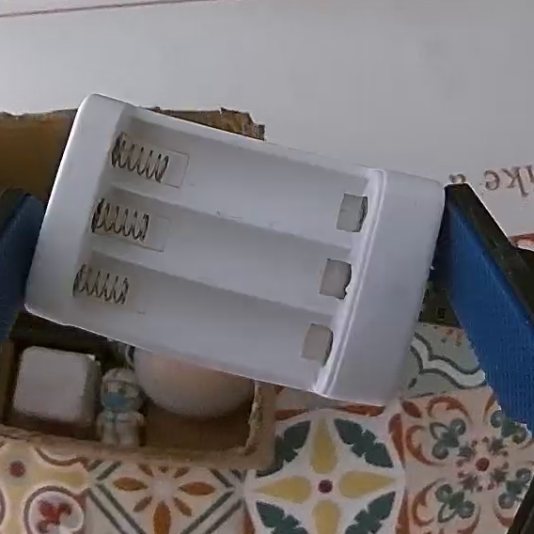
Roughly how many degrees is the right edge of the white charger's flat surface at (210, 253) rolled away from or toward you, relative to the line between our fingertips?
Away from me by 1°
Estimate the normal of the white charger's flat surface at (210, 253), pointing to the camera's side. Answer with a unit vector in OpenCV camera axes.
(0.07, 0.01, -1.00)
